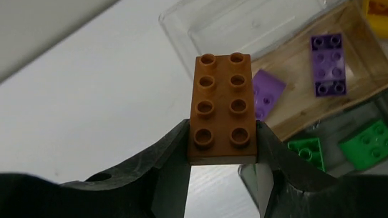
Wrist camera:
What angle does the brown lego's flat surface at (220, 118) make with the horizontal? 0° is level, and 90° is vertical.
37°
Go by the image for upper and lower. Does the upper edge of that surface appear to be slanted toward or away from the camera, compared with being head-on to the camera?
away from the camera
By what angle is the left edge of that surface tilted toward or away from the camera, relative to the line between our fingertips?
3° away from the camera
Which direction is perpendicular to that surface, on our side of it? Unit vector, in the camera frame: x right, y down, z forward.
[-0.18, -0.57, -0.81]
